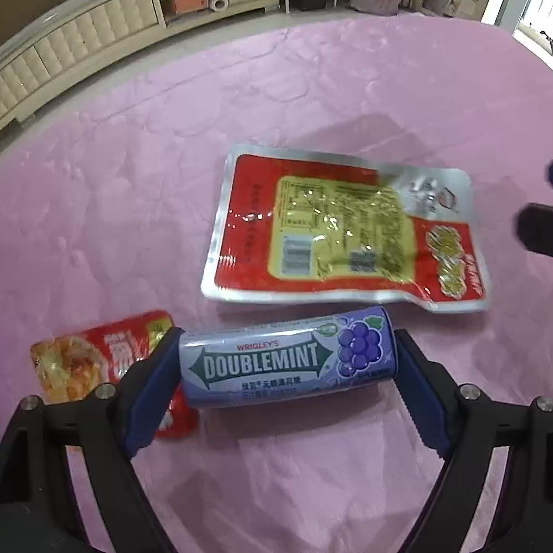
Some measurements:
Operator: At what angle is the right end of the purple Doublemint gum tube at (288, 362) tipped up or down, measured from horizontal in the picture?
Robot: 11 deg up
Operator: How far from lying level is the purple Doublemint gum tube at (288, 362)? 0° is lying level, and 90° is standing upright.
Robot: 0 deg
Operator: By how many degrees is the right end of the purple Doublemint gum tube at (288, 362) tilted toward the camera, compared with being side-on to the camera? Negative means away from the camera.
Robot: -1
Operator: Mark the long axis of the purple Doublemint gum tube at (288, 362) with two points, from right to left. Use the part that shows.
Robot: (394, 337) and (180, 378)
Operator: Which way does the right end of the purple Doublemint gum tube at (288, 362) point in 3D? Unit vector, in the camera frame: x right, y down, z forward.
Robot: x=0.98, y=-0.18, z=0.04
